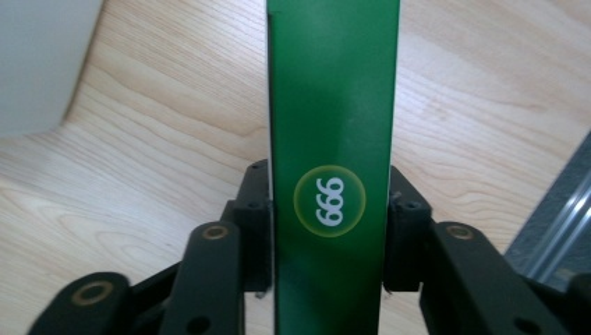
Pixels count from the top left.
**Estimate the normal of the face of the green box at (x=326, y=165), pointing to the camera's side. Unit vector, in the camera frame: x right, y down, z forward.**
[-0.03, 0.21, -0.98]

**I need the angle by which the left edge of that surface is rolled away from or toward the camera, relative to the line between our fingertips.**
Away by 2 deg

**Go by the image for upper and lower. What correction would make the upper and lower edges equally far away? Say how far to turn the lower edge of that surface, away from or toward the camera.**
Turn it toward the camera by 12 deg

